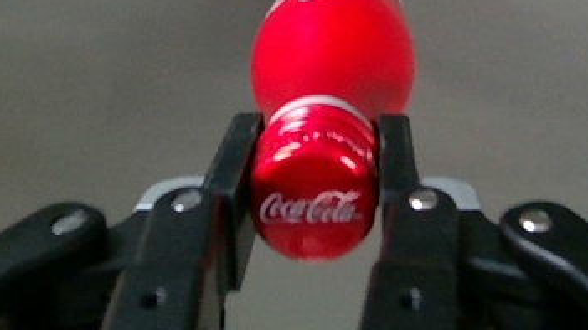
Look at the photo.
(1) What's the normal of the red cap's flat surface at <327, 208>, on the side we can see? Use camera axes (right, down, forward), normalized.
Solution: (-0.08, 0.47, -0.88)
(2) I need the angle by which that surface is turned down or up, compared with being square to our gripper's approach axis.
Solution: Down by 1°
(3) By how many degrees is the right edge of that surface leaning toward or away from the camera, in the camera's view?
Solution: Toward by 2°
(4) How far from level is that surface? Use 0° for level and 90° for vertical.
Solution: 1°
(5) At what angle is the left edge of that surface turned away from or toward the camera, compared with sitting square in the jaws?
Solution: 0°
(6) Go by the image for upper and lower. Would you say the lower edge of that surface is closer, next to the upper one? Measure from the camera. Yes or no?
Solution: No
